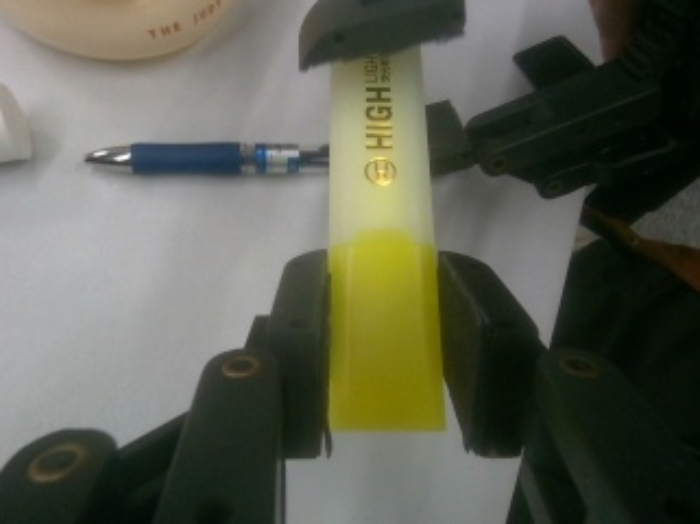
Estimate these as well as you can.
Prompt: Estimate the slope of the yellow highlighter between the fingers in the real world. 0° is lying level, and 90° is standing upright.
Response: 2°

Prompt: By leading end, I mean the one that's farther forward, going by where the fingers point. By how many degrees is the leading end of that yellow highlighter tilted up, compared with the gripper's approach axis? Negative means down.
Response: 53

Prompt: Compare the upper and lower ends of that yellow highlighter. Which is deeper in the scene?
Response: the upper end

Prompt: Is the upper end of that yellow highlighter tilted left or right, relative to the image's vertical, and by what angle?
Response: 2° left

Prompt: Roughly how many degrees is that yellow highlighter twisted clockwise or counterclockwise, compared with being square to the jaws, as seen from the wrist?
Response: 0°

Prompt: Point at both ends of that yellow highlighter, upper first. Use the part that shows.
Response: 376,51 and 389,429

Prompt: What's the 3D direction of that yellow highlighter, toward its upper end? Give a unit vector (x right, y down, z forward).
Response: x=-0.01, y=-0.94, z=0.33

